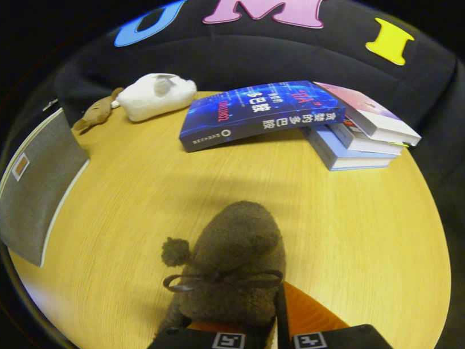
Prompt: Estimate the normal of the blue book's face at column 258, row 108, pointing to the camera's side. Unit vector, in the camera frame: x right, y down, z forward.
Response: (-0.29, -0.61, -0.73)

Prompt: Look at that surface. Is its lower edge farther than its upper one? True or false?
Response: false

